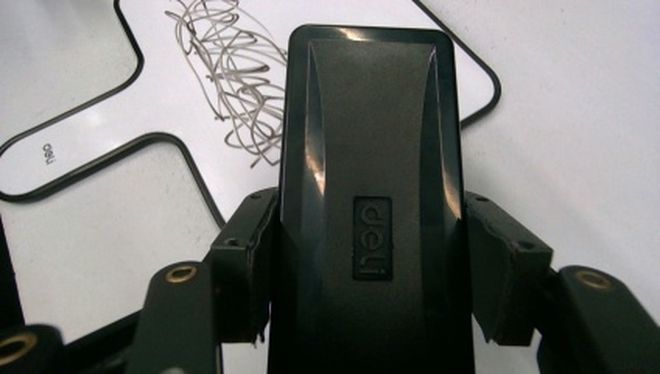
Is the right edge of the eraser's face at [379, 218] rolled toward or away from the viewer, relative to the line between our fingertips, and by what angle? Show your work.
Normal (right, down, forward): x=0.02, y=-0.22, z=-0.98
Line between the fingertips: x=1.00, y=0.01, z=0.01
Result: Away by 1°.
